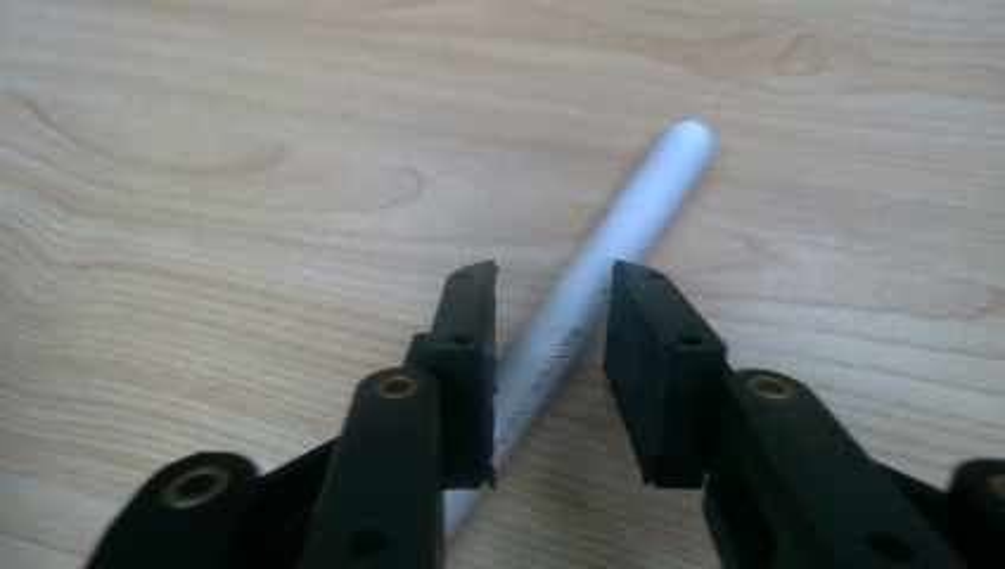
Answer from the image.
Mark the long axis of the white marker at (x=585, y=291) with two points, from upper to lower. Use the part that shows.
(x=699, y=121) and (x=476, y=451)
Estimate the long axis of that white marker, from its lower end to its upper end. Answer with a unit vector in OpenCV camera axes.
[0.57, -0.80, 0.17]
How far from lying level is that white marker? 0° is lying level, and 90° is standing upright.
2 degrees.
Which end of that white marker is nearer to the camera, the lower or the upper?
The lower end.
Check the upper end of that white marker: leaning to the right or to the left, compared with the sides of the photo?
To the right.
